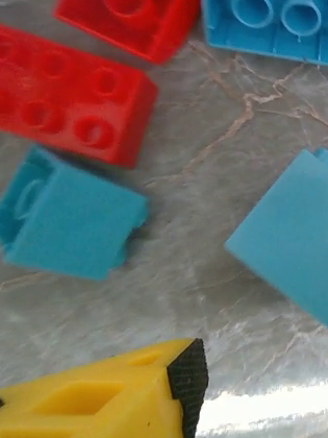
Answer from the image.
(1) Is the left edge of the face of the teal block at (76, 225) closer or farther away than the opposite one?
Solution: Closer.
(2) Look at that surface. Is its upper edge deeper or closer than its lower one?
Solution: Closer.
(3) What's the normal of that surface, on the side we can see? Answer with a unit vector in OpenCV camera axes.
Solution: x=0.37, y=0.35, z=-0.86
